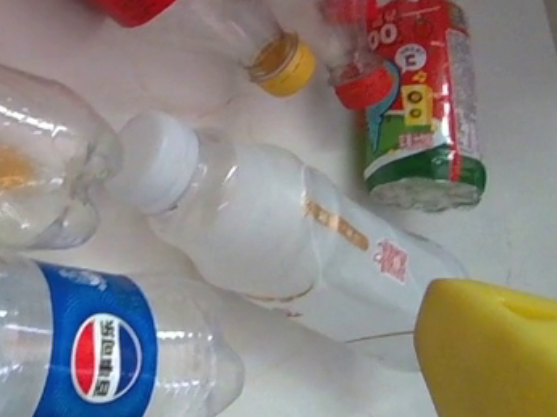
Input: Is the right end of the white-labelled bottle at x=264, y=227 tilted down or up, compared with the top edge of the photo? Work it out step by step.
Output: Ends: right x=437, y=331; left x=117, y=138
Result: down
